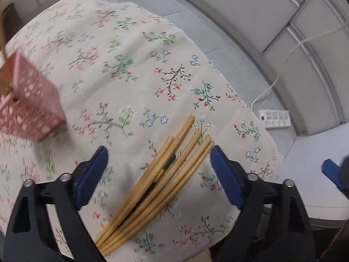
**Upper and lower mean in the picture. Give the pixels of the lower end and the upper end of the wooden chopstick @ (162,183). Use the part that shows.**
(119,230) and (200,130)

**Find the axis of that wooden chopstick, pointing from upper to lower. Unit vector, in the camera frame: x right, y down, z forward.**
(-0.58, 0.78, -0.23)

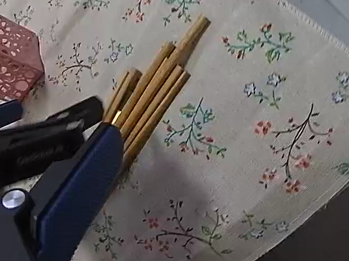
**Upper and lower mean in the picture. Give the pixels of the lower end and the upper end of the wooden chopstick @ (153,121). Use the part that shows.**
(120,170) and (187,72)

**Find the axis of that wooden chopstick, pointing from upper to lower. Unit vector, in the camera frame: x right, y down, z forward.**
(-0.56, 0.80, 0.23)

